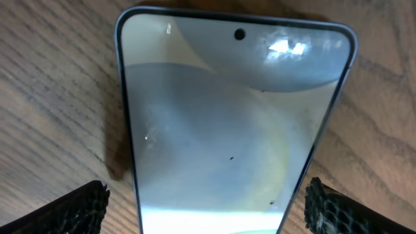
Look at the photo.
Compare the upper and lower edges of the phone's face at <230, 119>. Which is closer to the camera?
The upper edge
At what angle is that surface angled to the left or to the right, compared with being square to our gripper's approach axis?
To the right by 3°
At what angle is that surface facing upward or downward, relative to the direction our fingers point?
Downward by 3°
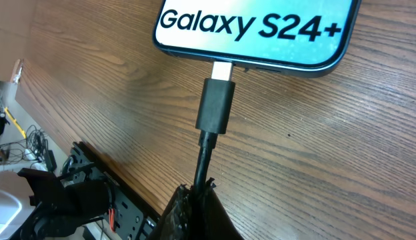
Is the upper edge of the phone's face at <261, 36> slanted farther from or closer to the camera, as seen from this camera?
Farther from the camera
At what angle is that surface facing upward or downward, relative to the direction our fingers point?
Upward by 33°
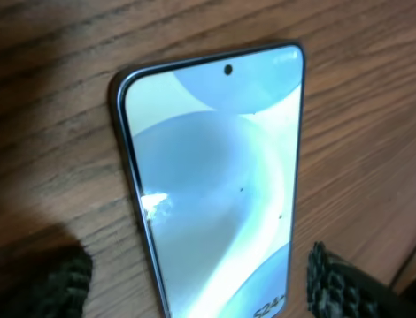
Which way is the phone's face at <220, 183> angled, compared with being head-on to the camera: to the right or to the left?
To the right
